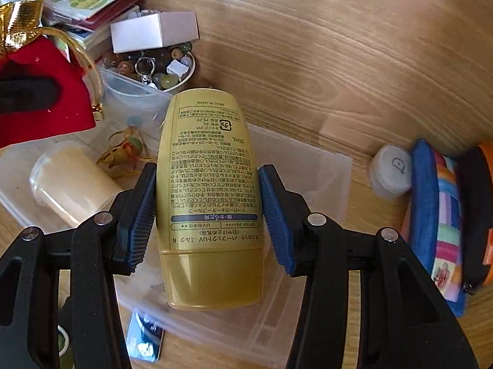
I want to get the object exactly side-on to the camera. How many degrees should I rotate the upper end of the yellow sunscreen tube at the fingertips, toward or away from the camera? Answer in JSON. {"turn": "toward", "degrees": 17}
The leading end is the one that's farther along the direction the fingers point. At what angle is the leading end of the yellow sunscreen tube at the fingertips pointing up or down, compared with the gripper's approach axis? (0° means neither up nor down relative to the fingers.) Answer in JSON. {"direction": "up", "degrees": 41}
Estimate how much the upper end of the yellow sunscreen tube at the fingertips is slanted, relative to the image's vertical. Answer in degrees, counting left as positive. 4
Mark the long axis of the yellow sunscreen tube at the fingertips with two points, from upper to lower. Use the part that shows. <202, 88> and <216, 309>
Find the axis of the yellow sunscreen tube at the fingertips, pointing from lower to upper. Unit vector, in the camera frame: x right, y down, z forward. x=-0.12, y=-0.95, z=0.28
